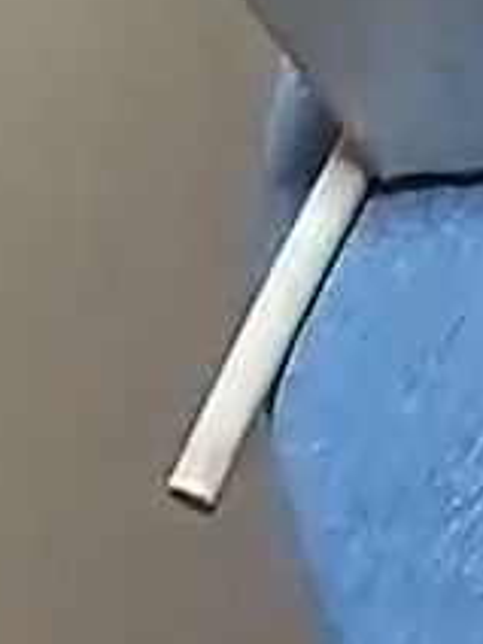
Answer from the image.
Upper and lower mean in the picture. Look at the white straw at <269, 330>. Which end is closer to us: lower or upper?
the lower end
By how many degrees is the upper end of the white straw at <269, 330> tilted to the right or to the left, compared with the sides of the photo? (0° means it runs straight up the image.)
to the right by 26°
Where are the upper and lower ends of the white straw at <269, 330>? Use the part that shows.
<357, 156> and <187, 507>
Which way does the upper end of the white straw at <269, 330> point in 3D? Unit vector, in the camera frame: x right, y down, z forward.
[0.43, -0.80, 0.42]
